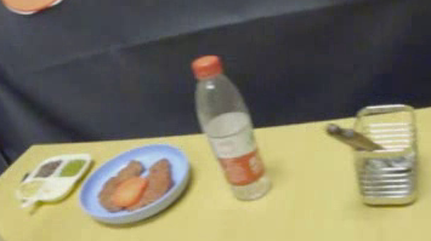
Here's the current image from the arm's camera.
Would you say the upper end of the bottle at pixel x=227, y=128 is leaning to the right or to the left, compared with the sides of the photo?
left

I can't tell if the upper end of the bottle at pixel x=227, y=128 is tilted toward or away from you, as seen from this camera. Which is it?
toward

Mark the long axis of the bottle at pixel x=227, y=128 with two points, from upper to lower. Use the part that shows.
x=202, y=57 and x=255, y=198

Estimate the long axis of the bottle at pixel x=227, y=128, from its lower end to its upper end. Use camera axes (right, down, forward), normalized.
(-0.30, -0.89, -0.34)

